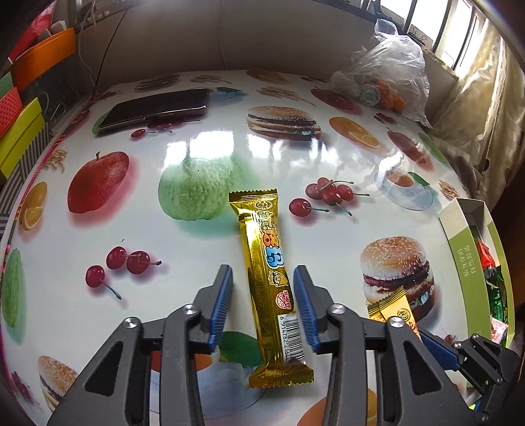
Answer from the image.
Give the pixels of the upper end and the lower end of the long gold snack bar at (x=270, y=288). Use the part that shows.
(x=251, y=189) and (x=290, y=386)

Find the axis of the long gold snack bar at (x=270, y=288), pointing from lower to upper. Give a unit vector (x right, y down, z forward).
(-0.18, -0.84, 0.52)

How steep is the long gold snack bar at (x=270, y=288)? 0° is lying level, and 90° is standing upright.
0 degrees

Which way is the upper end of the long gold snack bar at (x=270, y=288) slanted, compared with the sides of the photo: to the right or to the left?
Left

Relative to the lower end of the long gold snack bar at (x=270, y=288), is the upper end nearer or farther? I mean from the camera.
Farther

